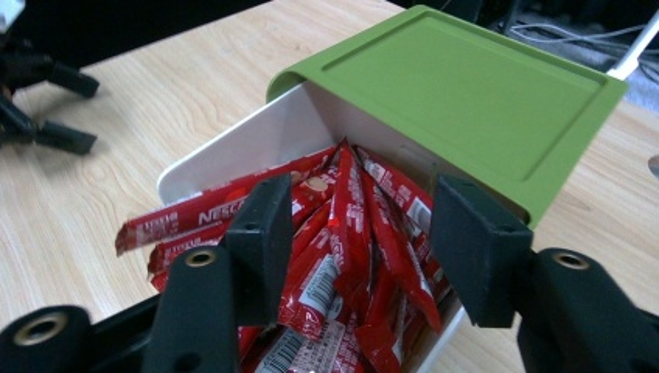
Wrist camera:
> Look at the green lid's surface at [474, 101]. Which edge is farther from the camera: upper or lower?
upper
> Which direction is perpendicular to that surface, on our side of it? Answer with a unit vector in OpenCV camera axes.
(0.01, -0.65, -0.76)
